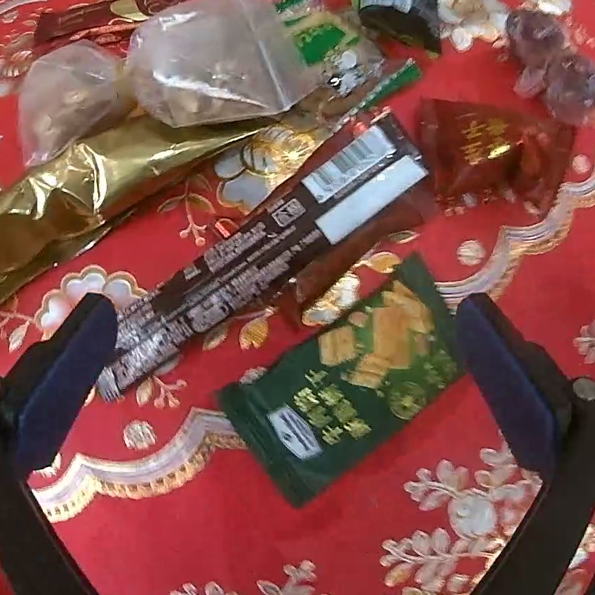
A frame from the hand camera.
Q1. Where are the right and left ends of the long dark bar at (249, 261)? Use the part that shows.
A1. (404, 132) and (91, 383)

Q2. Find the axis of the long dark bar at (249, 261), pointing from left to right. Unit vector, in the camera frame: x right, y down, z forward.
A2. x=0.77, y=-0.62, z=-0.11

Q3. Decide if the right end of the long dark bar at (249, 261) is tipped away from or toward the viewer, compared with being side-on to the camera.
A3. toward the viewer

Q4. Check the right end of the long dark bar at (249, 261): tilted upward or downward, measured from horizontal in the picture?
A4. upward

